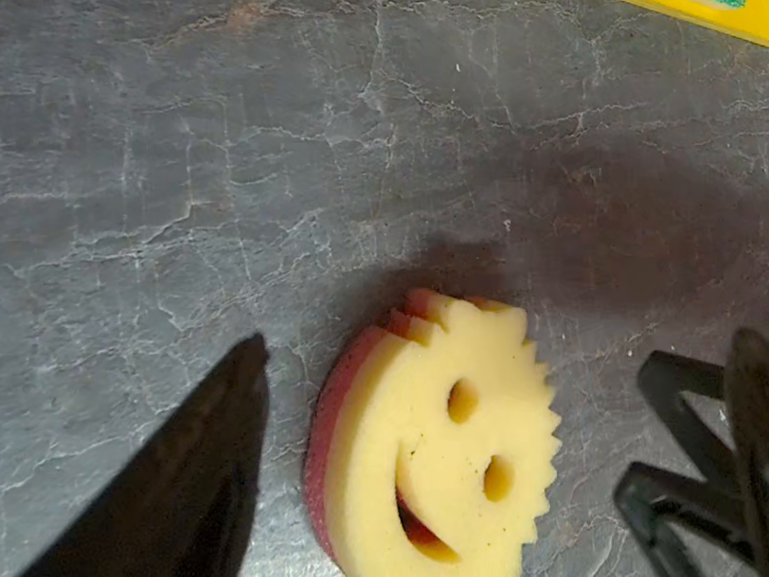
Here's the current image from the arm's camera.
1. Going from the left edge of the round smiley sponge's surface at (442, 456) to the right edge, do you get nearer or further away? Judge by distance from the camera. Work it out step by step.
Normal (right, down, forward): x=0.46, y=0.15, z=-0.88
Result: Further away
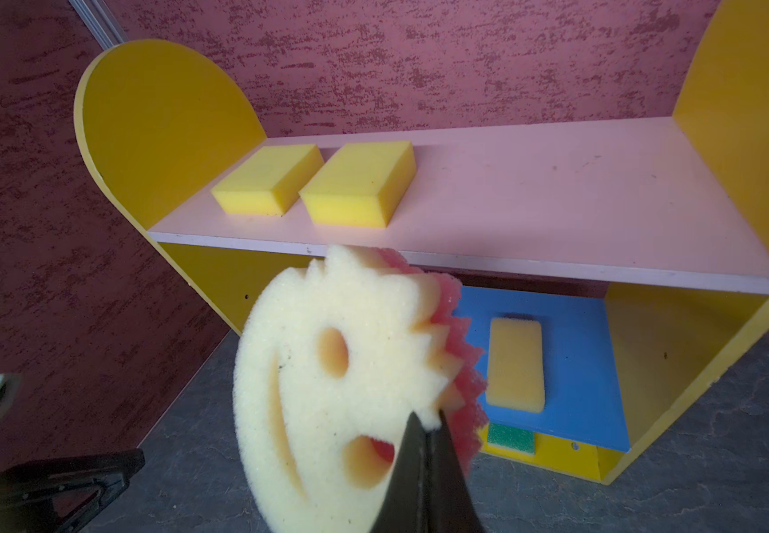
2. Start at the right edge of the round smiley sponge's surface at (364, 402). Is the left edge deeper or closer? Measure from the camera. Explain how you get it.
Normal (right, down, forward): x=-0.65, y=0.00, z=-0.76
Result: Deeper
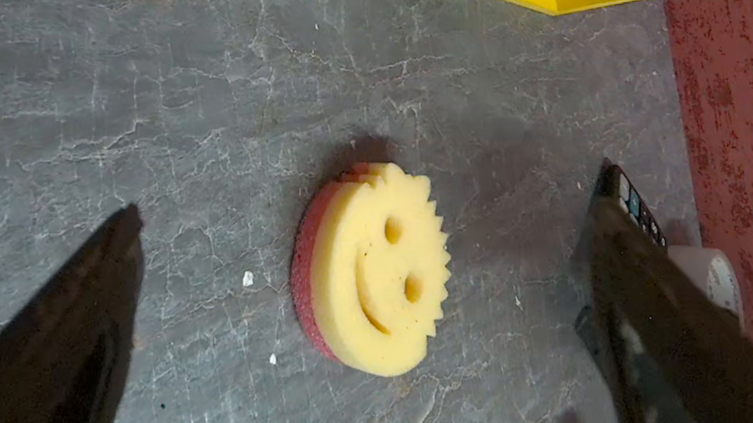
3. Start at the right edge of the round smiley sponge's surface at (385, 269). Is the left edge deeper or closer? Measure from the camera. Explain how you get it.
Normal (right, down, forward): x=0.68, y=0.04, z=-0.73
Result: Closer
